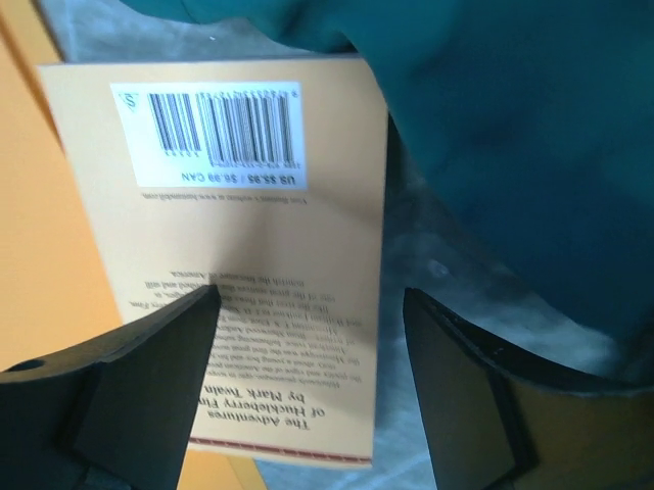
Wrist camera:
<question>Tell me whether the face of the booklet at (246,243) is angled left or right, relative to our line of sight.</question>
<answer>left</answer>
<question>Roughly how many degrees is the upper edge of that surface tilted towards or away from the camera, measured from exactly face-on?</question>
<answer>29 degrees towards</answer>
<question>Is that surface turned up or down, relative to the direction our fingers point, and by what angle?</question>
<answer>22 degrees up</answer>
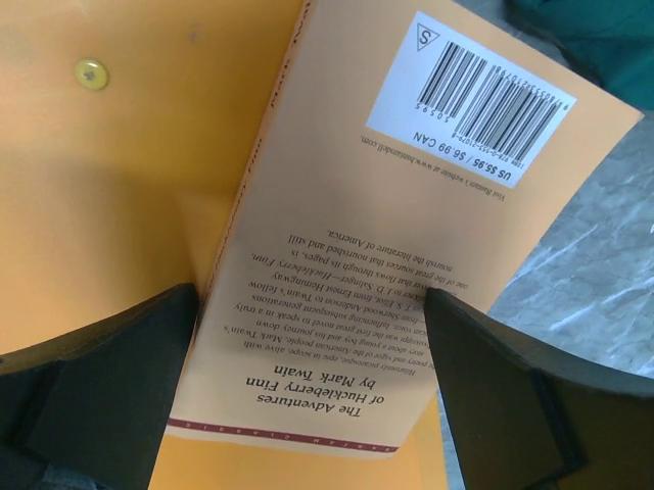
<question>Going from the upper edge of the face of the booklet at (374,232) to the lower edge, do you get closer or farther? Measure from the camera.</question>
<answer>farther</answer>
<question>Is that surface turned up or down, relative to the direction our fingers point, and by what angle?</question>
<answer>21 degrees up</answer>
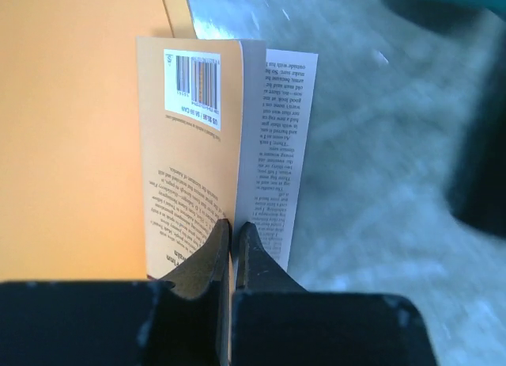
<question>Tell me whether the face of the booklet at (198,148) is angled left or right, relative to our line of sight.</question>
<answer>left</answer>
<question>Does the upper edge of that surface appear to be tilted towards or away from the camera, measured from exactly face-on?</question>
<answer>towards</answer>
